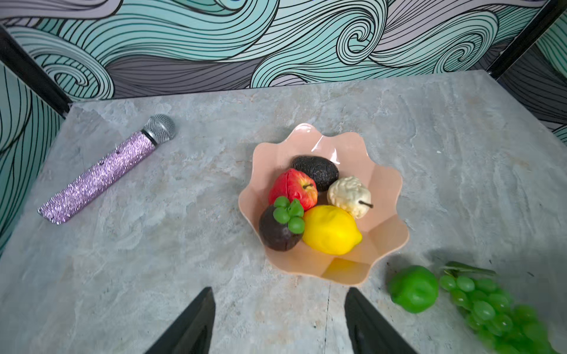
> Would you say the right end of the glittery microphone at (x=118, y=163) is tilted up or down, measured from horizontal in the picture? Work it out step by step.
Ends: right (x=172, y=120); left (x=47, y=219)
Result: Up.
